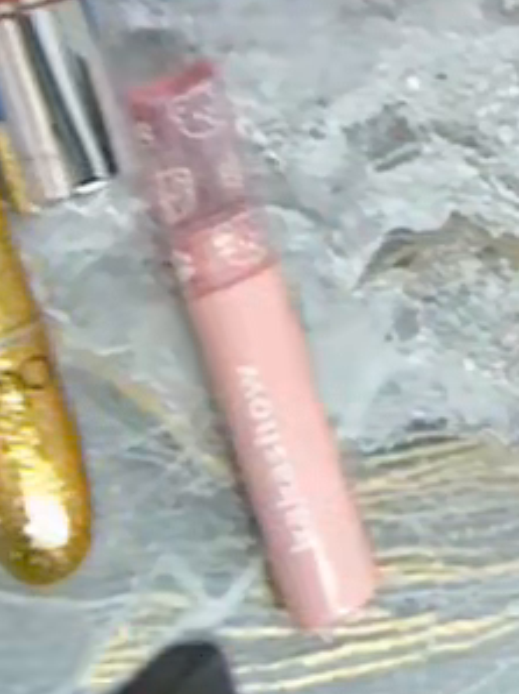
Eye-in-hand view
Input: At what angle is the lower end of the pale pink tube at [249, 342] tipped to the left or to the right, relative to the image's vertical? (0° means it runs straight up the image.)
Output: 18° right.
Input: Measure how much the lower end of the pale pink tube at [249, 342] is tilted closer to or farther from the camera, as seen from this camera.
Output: 8° farther.
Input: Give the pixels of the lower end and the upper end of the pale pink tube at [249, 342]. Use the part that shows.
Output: [339, 621] and [163, 74]
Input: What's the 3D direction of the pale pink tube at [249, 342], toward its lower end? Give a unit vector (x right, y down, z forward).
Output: x=0.35, y=0.93, z=0.14
